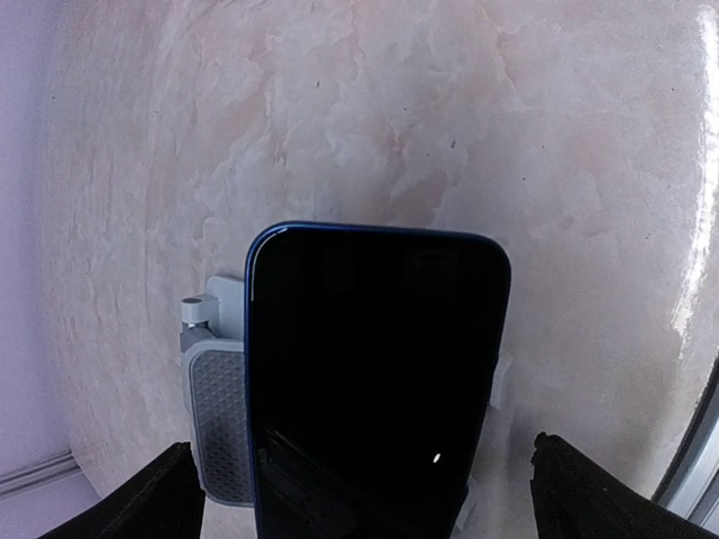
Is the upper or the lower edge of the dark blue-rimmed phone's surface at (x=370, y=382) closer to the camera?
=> the upper edge
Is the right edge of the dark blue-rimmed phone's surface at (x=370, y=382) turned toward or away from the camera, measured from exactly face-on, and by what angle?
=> 8 degrees away from the camera
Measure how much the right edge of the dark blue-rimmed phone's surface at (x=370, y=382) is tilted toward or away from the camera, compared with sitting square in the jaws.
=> 6 degrees away from the camera
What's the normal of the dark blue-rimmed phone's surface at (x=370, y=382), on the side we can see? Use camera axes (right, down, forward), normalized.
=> [0.09, 0.15, -0.98]
